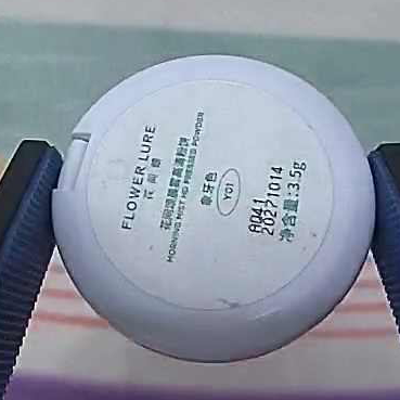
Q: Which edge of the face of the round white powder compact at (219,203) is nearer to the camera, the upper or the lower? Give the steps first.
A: Normal (right, down, forward): [-0.01, -0.29, -0.96]
Result: lower
